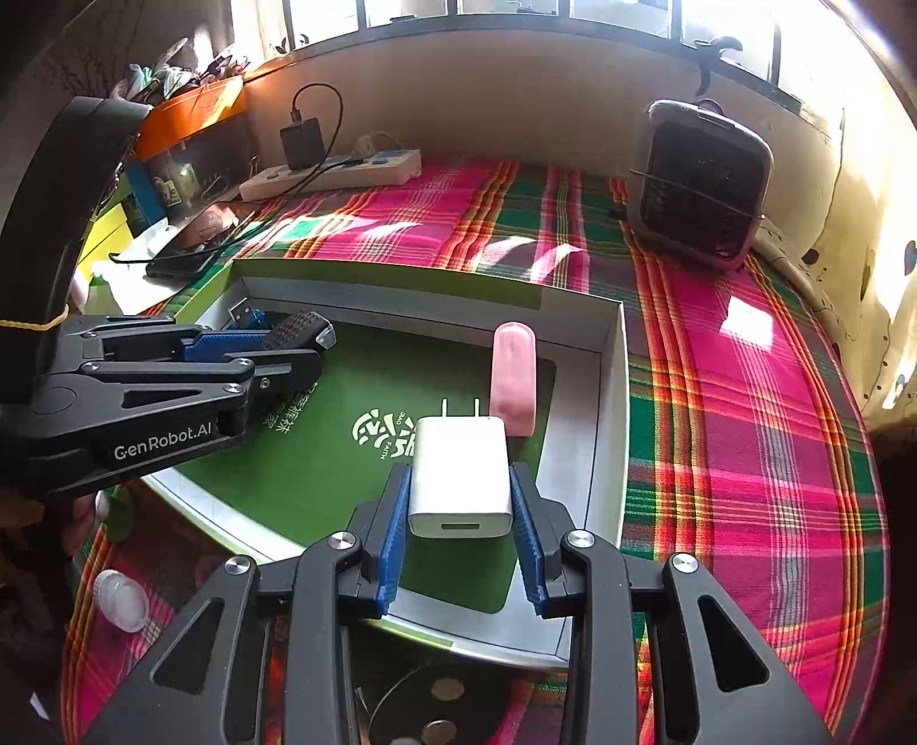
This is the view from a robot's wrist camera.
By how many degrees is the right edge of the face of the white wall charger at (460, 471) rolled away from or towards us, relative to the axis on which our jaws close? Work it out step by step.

Normal (right, down, forward): x=0.00, y=-0.71, z=-0.70
Line between the fingertips: x=1.00, y=0.00, z=0.01
Result: 1 deg towards us

